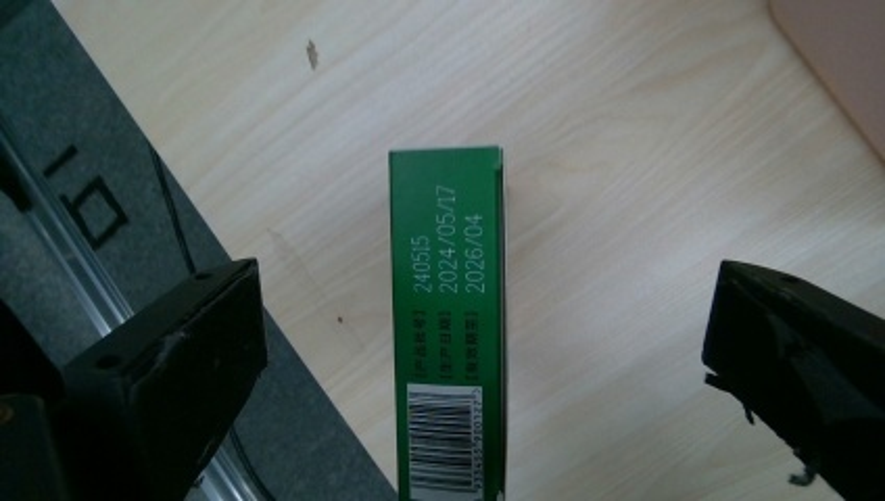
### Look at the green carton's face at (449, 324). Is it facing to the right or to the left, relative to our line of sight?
left

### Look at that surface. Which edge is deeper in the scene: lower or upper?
lower

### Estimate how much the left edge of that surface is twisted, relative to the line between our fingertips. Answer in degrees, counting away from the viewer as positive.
9

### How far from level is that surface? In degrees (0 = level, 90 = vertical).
2°

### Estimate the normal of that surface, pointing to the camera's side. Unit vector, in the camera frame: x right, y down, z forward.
(-0.16, 0.08, -0.98)

